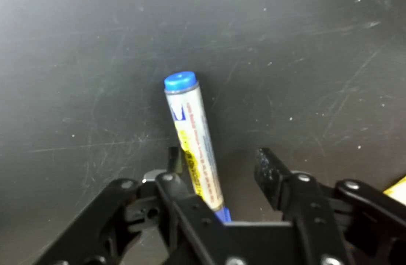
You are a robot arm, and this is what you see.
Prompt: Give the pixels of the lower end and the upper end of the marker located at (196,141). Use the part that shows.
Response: (214,212) and (178,72)

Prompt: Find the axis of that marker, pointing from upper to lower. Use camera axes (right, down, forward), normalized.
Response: (0.21, 0.86, 0.46)

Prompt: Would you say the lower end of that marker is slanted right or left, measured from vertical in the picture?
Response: Right.

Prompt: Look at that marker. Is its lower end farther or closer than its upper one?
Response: Farther.

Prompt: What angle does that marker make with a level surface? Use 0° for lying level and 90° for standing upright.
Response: 0°.

